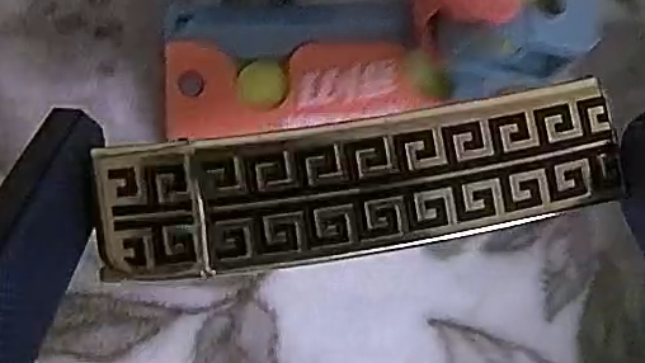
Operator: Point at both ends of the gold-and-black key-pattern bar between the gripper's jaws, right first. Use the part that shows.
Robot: (623, 137) and (93, 224)
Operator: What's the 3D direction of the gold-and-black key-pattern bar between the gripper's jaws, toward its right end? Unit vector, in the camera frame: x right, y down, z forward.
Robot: (0.98, -0.15, 0.10)
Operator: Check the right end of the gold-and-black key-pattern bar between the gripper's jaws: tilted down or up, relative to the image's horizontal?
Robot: Up
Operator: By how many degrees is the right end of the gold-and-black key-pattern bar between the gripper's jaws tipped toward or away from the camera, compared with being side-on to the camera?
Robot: 10 deg away
